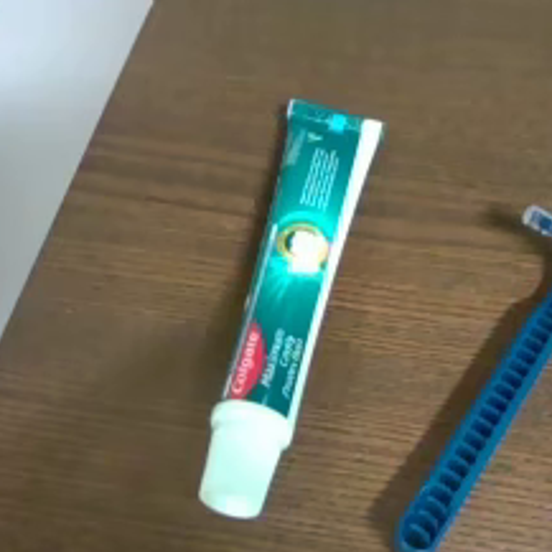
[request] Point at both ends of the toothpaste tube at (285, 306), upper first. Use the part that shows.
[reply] (339, 111) and (227, 515)
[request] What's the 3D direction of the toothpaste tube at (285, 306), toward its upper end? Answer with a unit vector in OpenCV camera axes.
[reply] x=0.23, y=-0.78, z=0.58
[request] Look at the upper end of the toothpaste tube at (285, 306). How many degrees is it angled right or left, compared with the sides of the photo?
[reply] 15° right
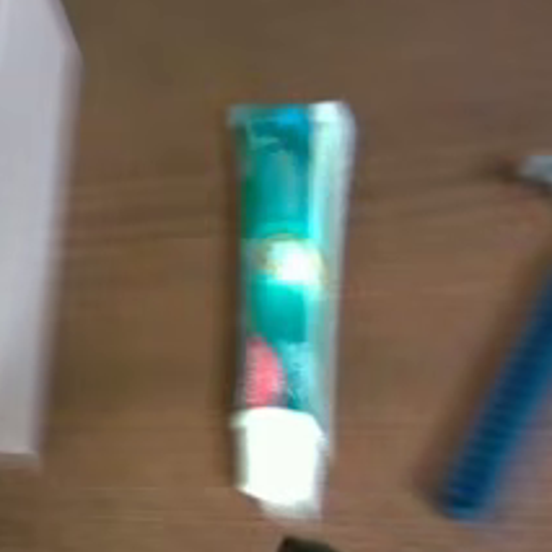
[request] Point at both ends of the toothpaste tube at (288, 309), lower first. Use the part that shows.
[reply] (280, 516) and (294, 103)
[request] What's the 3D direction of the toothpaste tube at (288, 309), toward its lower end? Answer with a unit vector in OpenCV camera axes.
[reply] x=-0.03, y=0.87, z=-0.49
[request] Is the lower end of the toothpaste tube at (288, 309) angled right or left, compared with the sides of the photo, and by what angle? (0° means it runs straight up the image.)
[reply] 2° left
